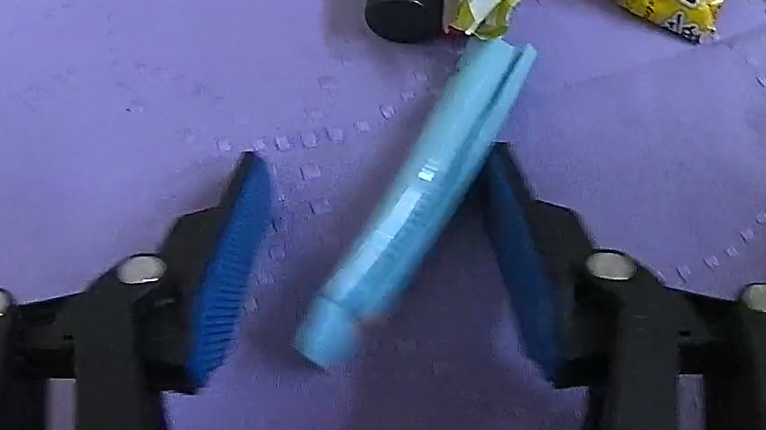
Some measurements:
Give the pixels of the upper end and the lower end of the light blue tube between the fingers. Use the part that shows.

(511, 35) and (312, 364)

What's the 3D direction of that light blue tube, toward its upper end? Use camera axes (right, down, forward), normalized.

(0.51, -0.82, 0.26)

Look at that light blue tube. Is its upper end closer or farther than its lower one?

Farther

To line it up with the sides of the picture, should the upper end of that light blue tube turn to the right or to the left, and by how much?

Turn it 31 degrees left

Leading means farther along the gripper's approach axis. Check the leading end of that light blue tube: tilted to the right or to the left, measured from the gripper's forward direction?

Right

